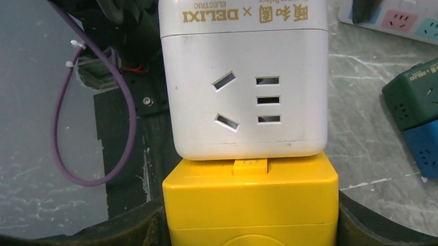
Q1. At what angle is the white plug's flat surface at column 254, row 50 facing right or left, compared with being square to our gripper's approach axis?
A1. 1° right.

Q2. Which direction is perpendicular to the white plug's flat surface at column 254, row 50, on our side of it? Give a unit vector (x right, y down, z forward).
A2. x=-0.17, y=0.16, z=-0.97

